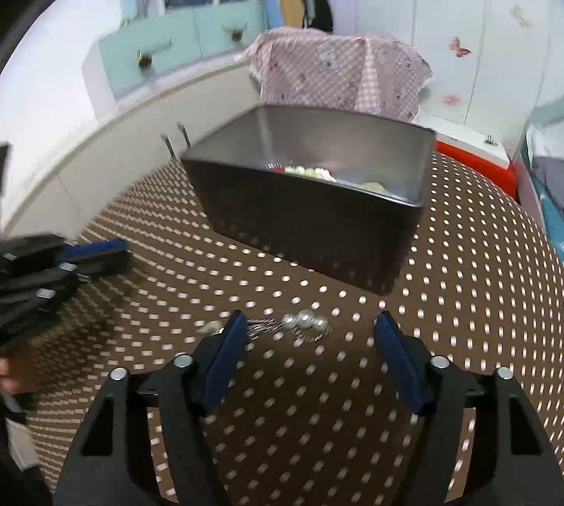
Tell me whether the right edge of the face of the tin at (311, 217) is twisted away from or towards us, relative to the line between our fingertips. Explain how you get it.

Normal (right, down, forward): [-0.50, 0.72, -0.48]
Line between the fingertips: [0.99, 0.00, -0.11]
Result: Towards.

